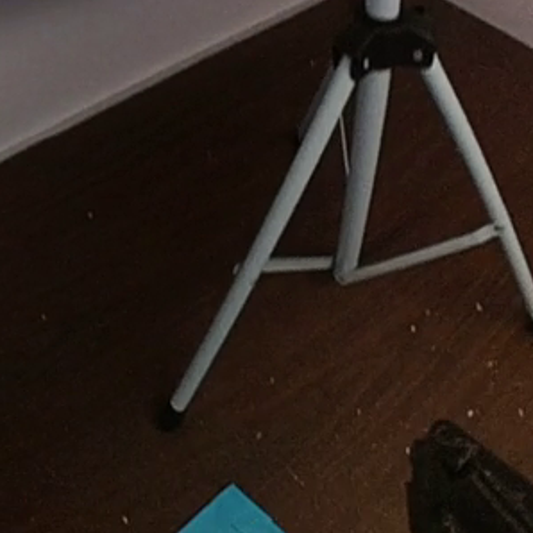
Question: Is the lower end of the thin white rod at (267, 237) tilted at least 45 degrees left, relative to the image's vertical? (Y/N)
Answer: N

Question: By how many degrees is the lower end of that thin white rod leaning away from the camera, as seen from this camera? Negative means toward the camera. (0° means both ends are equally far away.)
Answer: 29

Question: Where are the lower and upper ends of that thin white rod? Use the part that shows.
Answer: (174, 409) and (352, 61)

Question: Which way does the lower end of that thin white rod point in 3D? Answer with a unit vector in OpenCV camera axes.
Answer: x=-0.41, y=0.78, z=0.48

